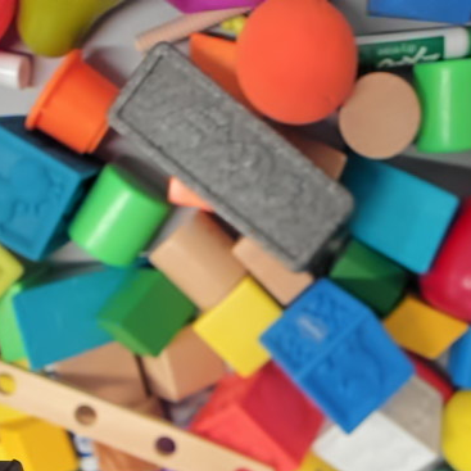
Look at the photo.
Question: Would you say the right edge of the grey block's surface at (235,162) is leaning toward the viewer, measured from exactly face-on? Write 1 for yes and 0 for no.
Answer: 1

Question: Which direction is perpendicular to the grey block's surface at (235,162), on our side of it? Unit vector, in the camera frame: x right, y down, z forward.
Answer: [-0.18, -0.01, -0.98]

